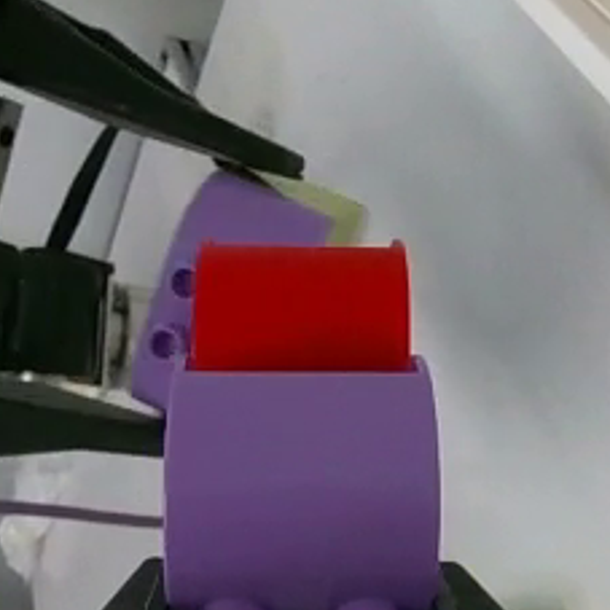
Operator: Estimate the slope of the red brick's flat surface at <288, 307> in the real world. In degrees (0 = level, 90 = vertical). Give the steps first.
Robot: Normal (right, down, forward): x=0.02, y=-0.61, z=-0.79
Up: x=-0.90, y=-0.13, z=-0.42
Result: 67 deg
